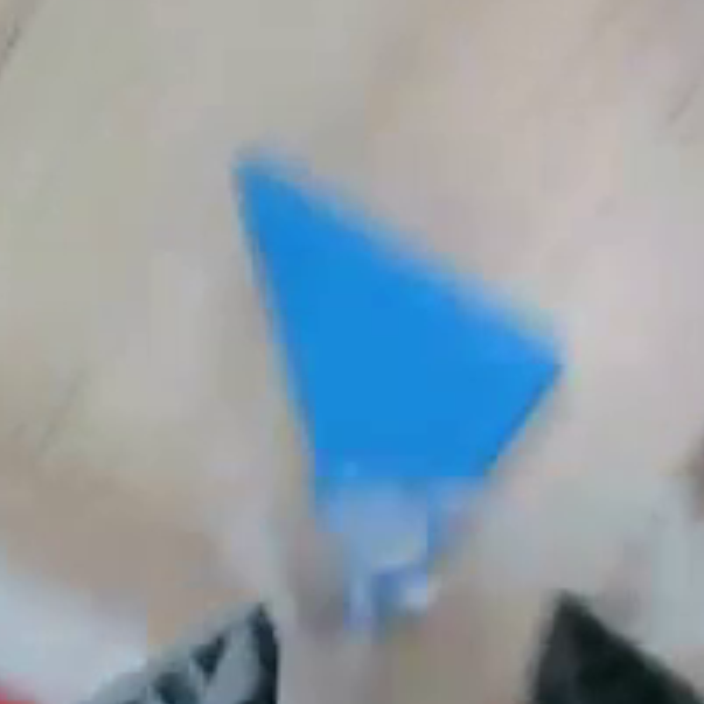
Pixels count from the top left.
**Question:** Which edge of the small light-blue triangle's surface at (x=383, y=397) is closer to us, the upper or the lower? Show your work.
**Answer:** Normal (right, down, forward): (-0.09, 0.27, -0.96)
Result: the upper edge

